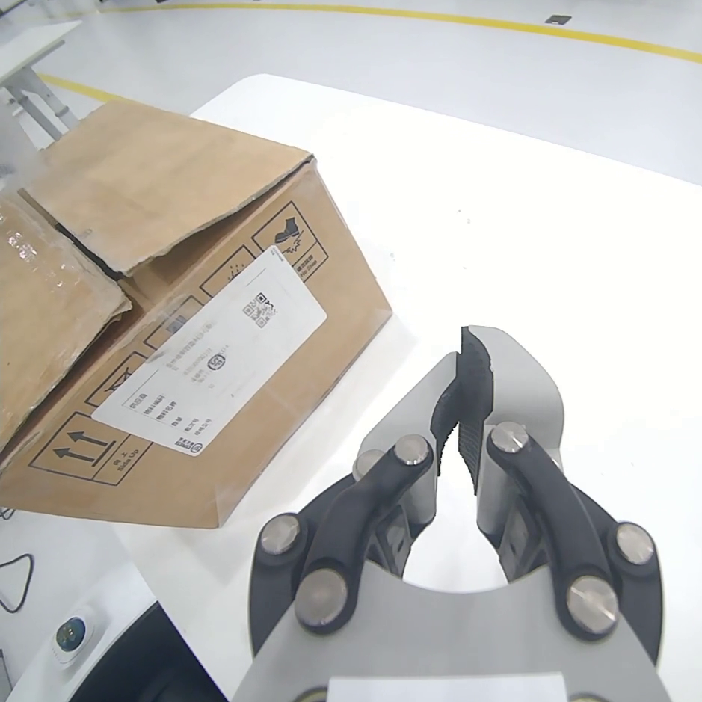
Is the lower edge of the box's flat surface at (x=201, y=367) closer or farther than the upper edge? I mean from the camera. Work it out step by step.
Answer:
Normal (right, down, forward): [0.69, 0.41, -0.60]
Result: Farther.
